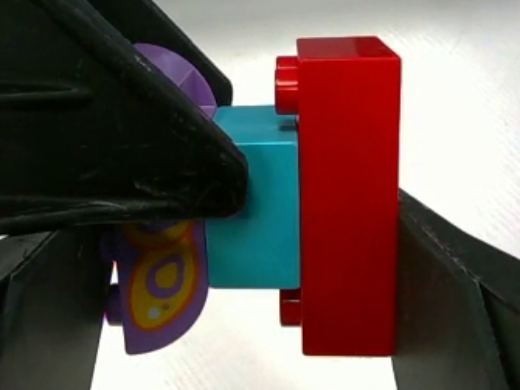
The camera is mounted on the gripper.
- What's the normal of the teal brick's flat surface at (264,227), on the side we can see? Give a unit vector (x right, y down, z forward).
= x=0.01, y=0.34, z=-0.94
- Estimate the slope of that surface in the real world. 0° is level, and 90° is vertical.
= 35°
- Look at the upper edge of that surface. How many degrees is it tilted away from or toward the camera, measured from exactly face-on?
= 23° toward the camera
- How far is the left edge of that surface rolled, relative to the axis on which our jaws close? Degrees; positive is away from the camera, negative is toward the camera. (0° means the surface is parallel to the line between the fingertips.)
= 0
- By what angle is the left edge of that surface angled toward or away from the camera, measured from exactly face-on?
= 1° toward the camera
